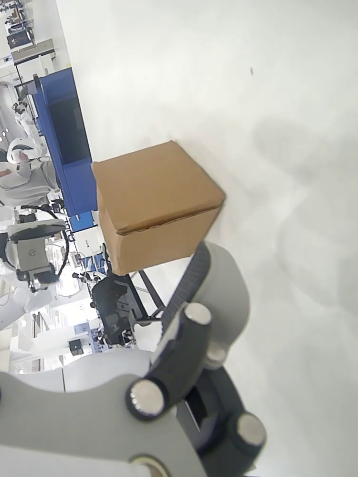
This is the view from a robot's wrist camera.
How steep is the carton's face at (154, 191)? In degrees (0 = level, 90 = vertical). 89 degrees
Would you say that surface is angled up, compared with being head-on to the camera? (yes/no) Yes
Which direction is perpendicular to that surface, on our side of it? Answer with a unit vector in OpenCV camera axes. (0.17, -0.57, -0.81)
